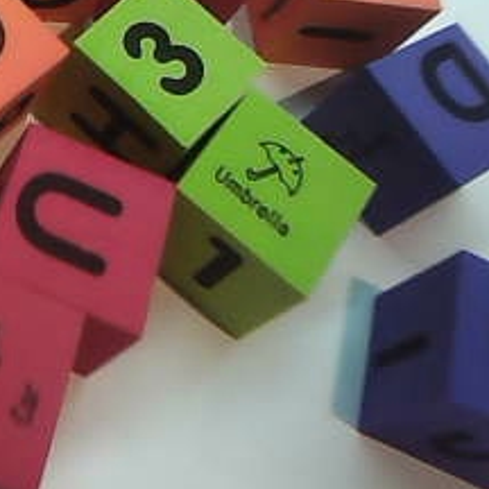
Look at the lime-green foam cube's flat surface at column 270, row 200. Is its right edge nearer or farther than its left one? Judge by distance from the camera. farther
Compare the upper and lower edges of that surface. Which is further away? the upper edge
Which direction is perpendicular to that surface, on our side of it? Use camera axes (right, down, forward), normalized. [0.45, -0.35, -0.83]
